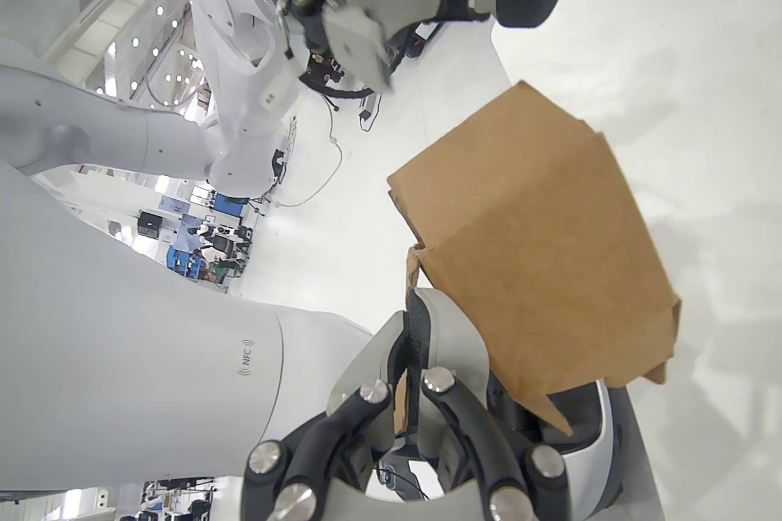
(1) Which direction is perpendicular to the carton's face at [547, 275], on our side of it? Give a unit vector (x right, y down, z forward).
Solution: (-0.07, 0.00, -1.00)
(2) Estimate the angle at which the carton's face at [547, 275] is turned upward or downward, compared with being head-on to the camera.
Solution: Downward by 4 deg.
